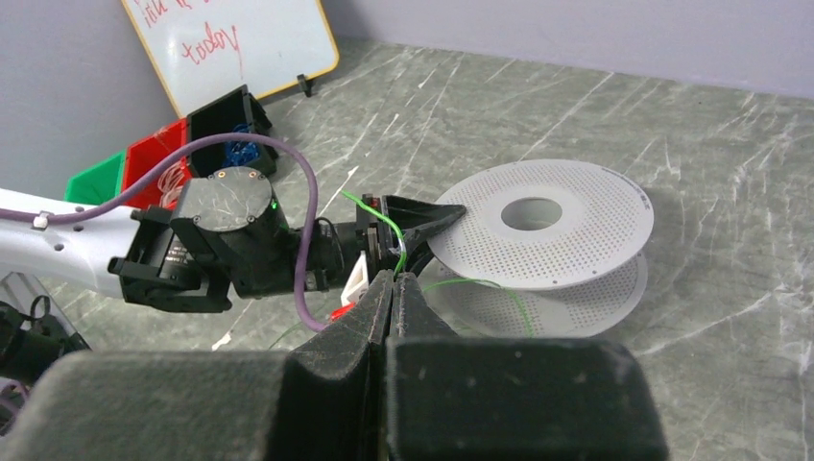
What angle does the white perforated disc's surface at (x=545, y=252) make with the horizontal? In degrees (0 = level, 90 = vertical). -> 15°
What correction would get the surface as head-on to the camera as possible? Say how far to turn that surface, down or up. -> turn it 44° down
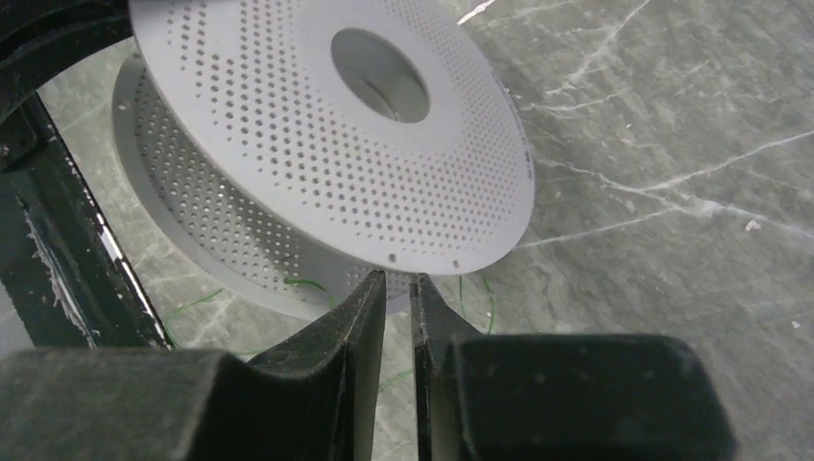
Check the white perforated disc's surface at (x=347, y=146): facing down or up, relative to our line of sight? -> up
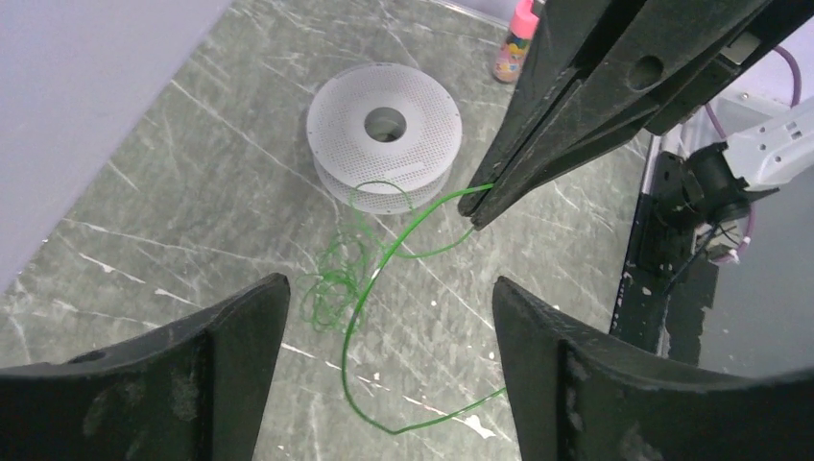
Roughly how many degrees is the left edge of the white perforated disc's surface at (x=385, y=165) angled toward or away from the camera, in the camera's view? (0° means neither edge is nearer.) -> 2° toward the camera
